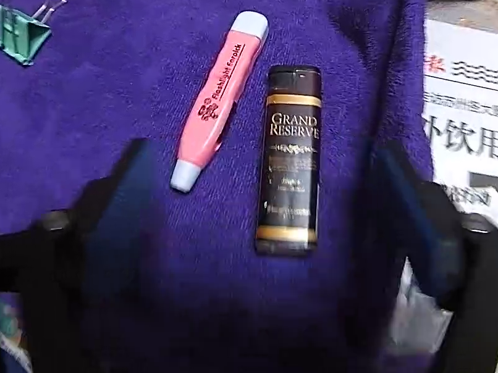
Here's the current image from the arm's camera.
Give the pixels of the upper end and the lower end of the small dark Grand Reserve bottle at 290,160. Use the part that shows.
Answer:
291,66 and 287,254
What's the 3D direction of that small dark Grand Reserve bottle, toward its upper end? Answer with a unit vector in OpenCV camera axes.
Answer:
x=0.06, y=-0.98, z=0.20
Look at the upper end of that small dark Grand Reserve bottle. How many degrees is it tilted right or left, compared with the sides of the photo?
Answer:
1 deg right
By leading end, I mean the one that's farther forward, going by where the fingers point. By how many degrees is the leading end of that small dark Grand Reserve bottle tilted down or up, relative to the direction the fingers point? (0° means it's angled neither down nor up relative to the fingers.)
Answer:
42 deg up
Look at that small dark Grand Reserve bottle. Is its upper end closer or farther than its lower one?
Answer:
Farther
